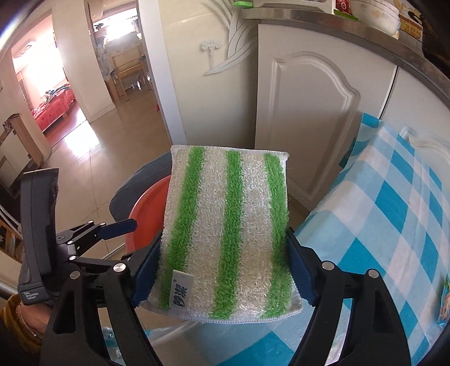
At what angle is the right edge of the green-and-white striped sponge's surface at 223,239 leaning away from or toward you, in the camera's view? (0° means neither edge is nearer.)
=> Away by 2 degrees
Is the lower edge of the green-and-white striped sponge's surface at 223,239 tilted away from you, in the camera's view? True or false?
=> False
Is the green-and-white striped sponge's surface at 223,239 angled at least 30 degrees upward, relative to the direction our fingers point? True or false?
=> True
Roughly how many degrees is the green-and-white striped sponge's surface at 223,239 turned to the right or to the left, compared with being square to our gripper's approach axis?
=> Right by 3 degrees
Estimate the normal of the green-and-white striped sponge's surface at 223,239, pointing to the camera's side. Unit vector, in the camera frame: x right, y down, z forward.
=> (0.04, -0.48, -0.87)
